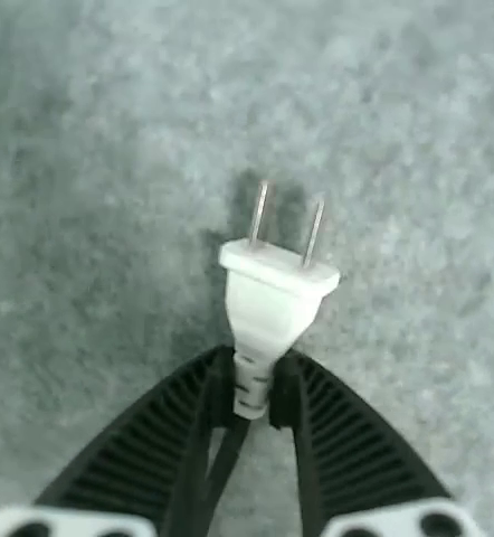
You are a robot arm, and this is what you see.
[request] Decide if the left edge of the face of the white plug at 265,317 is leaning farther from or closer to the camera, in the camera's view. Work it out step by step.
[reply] Normal (right, down, forward): x=-0.42, y=0.45, z=-0.79
Result: Farther.
